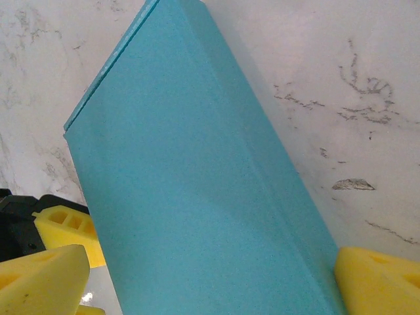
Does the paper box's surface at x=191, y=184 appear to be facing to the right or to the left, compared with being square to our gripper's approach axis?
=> Left
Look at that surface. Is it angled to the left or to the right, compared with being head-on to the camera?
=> Left
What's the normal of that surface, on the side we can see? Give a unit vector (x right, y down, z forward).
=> [-0.61, 0.04, -0.79]
